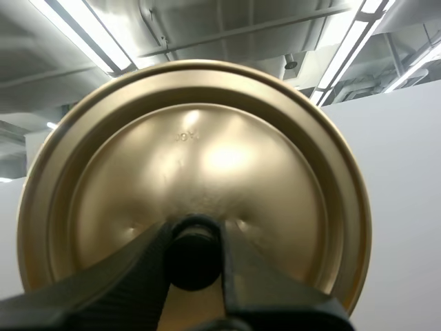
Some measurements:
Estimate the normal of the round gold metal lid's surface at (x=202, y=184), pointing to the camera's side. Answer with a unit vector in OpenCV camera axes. (0.05, -0.06, -1.00)
